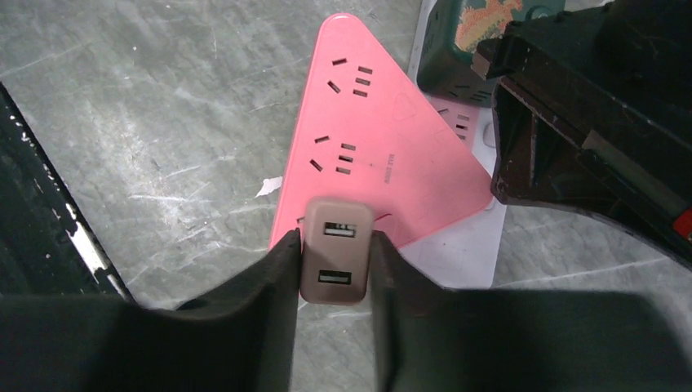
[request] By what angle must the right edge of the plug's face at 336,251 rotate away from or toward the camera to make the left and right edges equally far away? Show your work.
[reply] Normal (right, down, forward): x=0.06, y=-0.08, z=-1.00
Result: turn it 2° toward the camera
